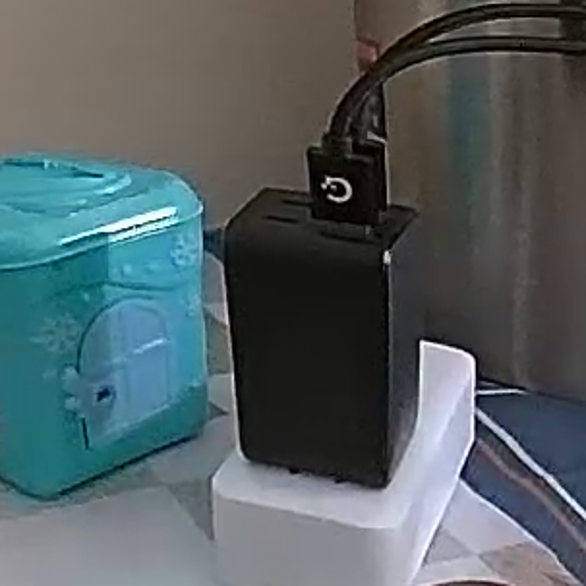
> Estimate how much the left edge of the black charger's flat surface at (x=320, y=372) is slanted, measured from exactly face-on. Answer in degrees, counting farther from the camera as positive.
14
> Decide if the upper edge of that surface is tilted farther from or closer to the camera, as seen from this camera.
Closer to the camera.
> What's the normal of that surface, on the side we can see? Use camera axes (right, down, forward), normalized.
[-0.22, 0.39, -0.90]
